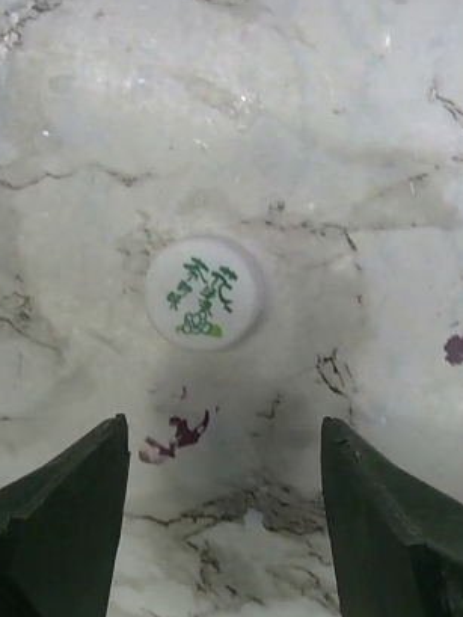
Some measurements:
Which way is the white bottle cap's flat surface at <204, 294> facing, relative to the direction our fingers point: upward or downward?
upward

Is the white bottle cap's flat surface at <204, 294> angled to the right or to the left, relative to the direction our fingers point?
to the left

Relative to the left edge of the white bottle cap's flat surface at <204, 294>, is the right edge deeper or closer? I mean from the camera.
closer

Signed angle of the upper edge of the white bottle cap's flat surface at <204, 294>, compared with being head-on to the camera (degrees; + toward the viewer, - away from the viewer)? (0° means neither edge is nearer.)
9

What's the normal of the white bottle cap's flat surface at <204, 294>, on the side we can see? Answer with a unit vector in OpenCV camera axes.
(-0.15, 0.17, -0.97)

